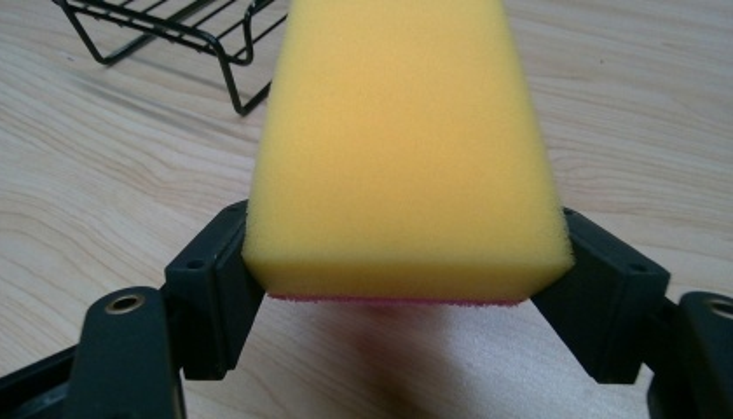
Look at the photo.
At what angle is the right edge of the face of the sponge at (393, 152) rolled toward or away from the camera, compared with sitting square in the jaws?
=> 0°
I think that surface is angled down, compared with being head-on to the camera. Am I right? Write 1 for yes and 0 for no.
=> 0
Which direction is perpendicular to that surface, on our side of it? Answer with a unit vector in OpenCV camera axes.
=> [0.01, -0.44, -0.90]
